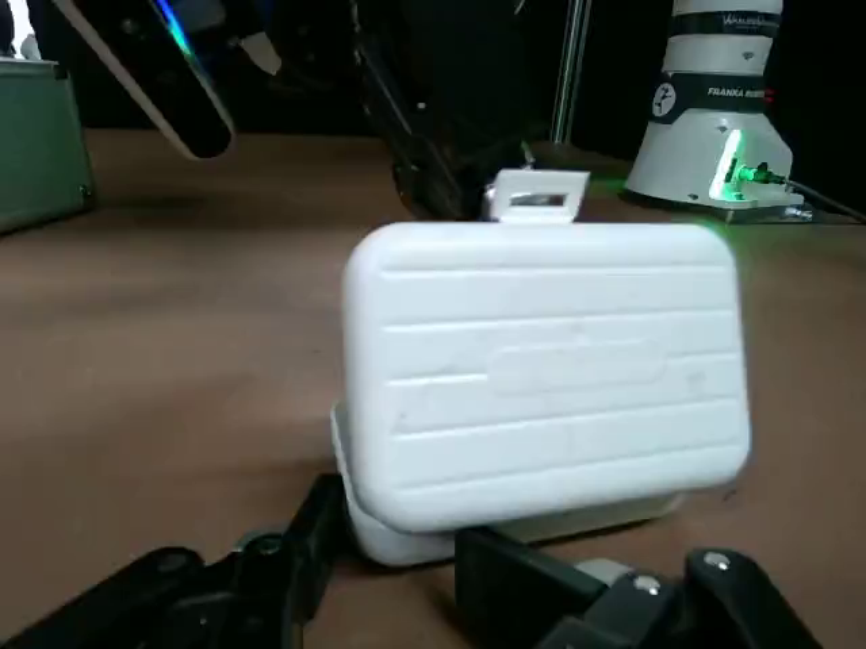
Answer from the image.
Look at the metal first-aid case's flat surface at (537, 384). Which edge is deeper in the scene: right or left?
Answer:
the right edge
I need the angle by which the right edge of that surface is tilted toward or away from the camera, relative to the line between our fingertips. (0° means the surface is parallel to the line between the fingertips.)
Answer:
14 degrees away from the camera
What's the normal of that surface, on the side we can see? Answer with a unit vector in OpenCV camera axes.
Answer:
x=0.22, y=0.00, z=-0.97
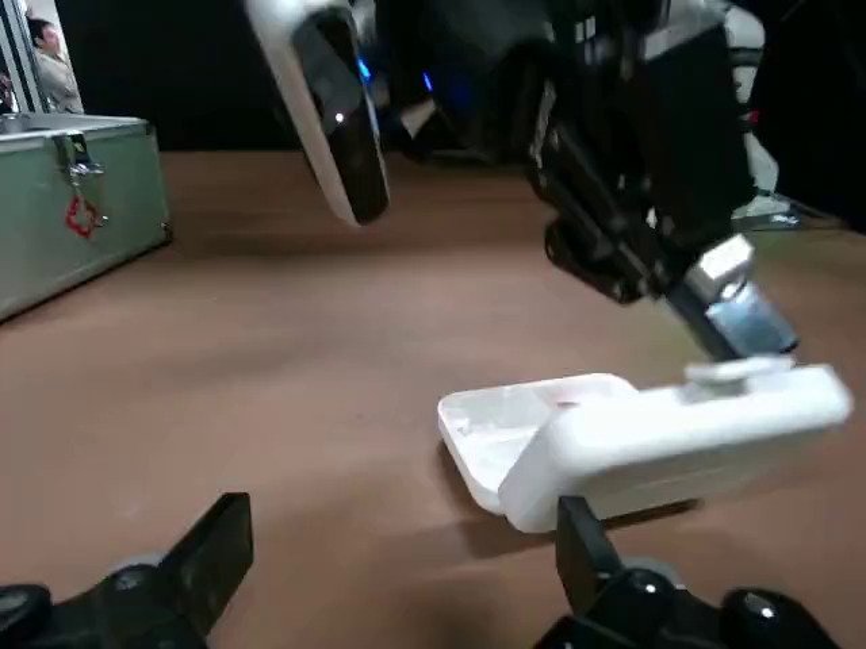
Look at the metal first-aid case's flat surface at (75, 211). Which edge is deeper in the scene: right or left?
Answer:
the right edge
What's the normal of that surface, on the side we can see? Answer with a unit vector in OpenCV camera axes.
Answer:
x=0.99, y=0.11, z=-0.11
